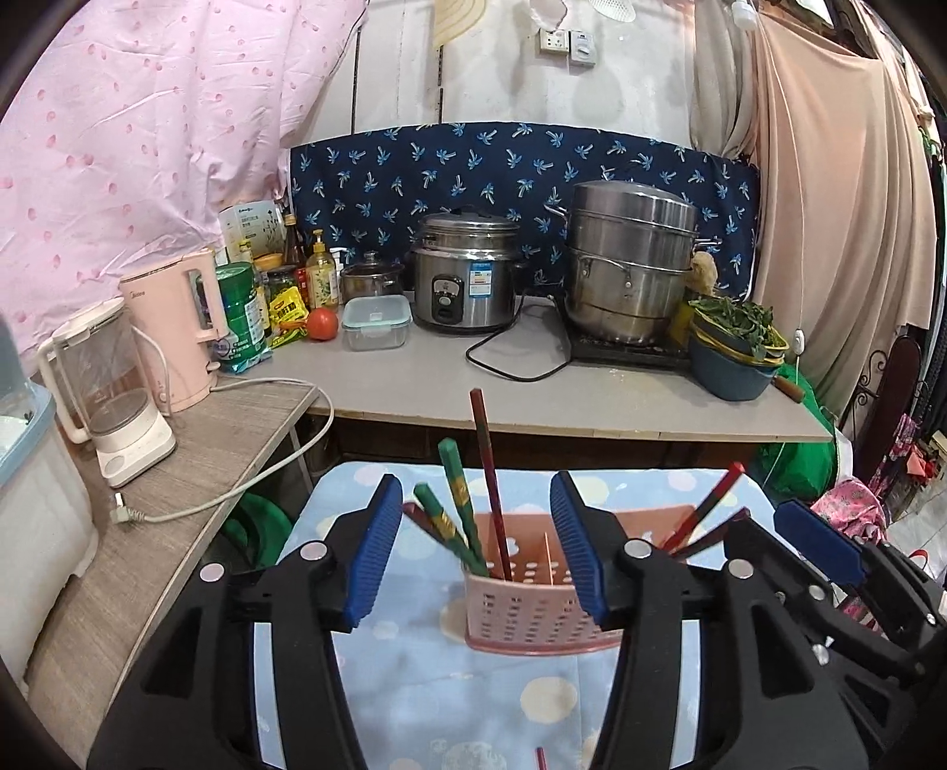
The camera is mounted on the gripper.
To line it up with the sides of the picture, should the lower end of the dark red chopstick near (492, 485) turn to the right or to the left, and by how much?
turn it 10 degrees left

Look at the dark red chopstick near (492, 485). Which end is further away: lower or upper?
lower

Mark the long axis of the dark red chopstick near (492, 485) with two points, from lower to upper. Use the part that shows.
(508, 581) and (475, 388)

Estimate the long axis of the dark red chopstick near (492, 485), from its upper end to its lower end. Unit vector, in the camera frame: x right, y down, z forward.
(0.17, 0.98, 0.14)

